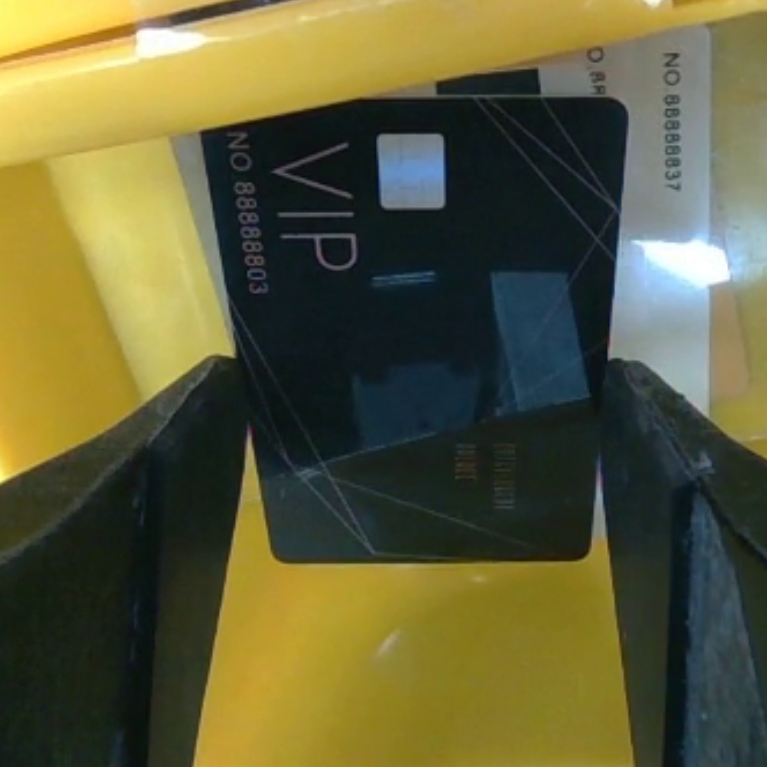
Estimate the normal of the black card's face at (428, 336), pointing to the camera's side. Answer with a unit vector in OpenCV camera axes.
x=-0.08, y=0.57, z=-0.82
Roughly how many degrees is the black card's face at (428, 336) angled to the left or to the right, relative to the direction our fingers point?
1° left
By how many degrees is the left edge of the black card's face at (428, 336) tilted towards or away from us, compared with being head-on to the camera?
3° away
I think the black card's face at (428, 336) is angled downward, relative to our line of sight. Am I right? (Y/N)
Y
